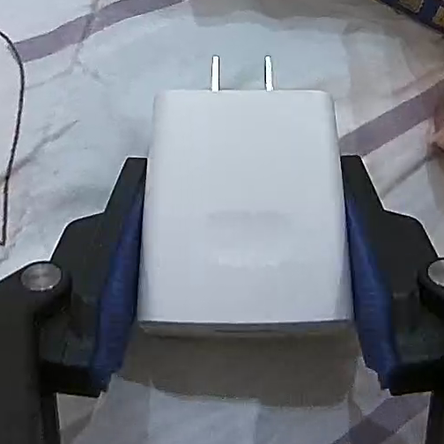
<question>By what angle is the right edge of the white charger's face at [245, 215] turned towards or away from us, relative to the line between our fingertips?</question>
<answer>0°.</answer>
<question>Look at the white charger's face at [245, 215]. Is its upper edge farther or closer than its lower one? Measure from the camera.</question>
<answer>Farther.</answer>
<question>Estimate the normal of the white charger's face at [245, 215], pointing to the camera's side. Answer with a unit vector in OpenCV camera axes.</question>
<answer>(-0.01, -0.34, -0.94)</answer>
